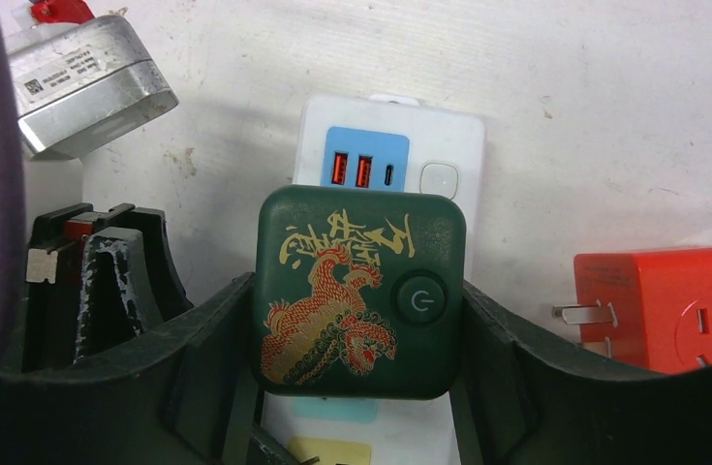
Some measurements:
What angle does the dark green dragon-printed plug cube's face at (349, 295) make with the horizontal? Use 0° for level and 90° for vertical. 12 degrees
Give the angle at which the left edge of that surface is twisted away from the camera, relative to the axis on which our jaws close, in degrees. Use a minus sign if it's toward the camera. -3
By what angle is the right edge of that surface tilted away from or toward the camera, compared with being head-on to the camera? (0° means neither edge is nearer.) away by 1 degree
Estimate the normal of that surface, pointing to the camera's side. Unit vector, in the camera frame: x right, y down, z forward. x=0.04, y=0.04, z=-1.00
